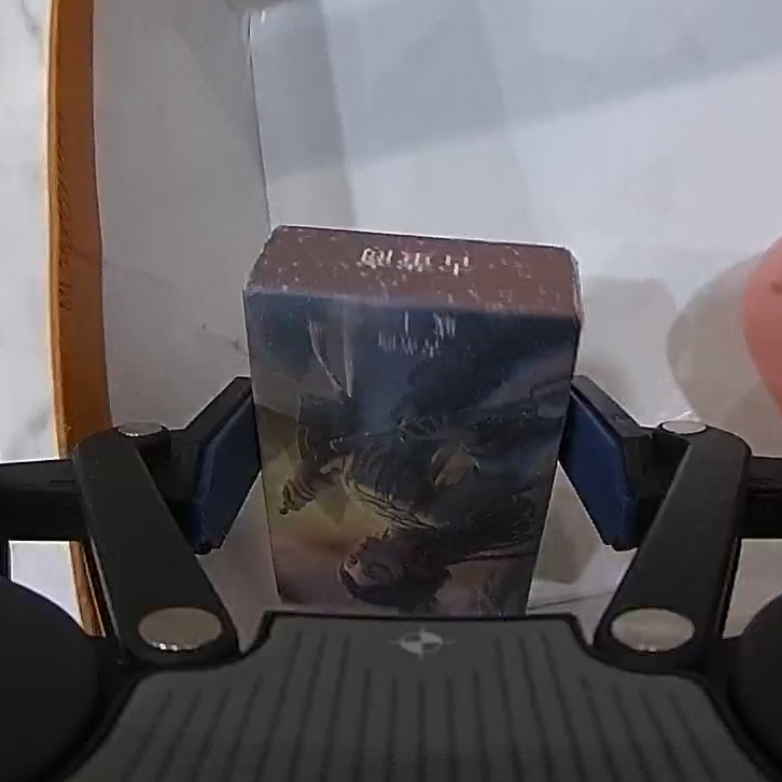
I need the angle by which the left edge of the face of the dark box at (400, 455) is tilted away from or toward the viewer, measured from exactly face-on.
5 degrees away

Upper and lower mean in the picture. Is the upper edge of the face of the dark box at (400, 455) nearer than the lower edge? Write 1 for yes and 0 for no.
1

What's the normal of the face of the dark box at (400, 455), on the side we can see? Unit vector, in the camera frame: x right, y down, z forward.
(-0.08, 0.53, -0.84)

